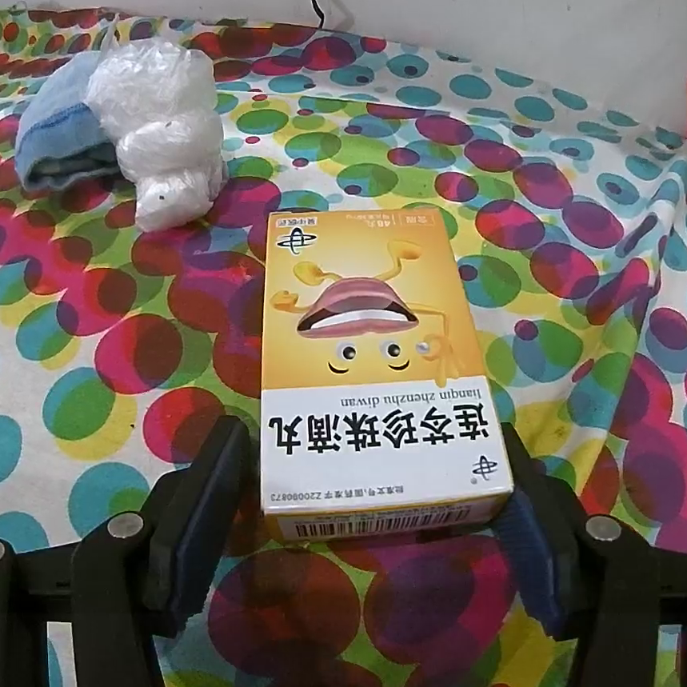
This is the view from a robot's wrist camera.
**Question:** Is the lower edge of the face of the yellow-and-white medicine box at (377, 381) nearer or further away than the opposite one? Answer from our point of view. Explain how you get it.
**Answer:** Normal (right, down, forward): (-0.01, -0.56, -0.83)
Result: Nearer

